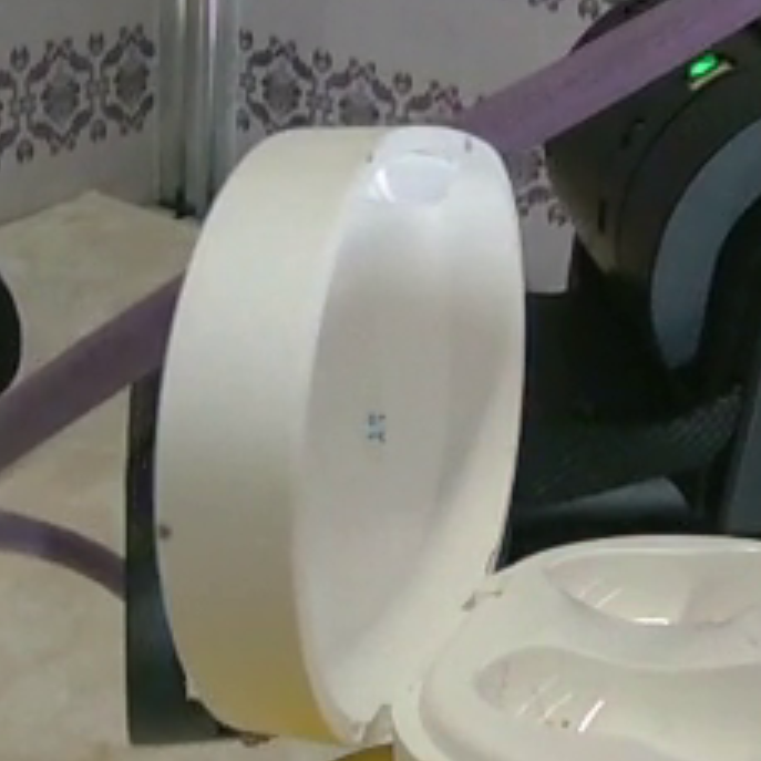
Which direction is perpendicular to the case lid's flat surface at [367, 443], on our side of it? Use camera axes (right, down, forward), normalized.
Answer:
(0.95, 0.05, -0.32)
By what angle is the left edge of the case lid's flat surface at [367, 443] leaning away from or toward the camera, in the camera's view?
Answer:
71 deg toward
